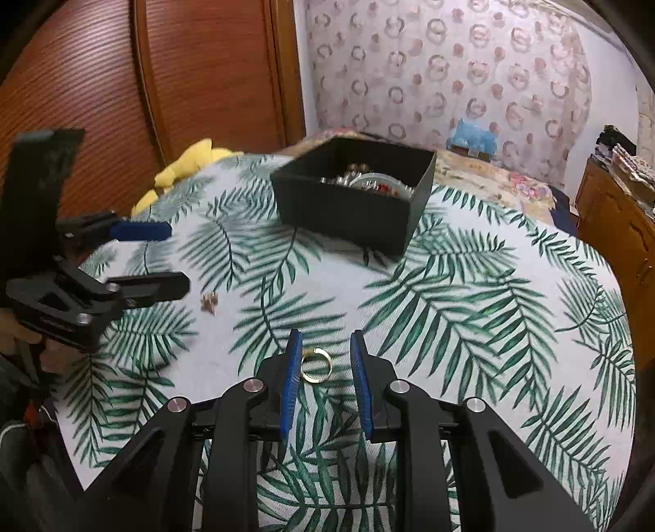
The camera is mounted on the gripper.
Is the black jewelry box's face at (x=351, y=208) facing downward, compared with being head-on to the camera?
Yes.
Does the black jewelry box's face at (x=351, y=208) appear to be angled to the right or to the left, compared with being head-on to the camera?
To the left.
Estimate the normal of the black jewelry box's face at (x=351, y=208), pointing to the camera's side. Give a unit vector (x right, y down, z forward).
x=-0.49, y=0.65, z=-0.58
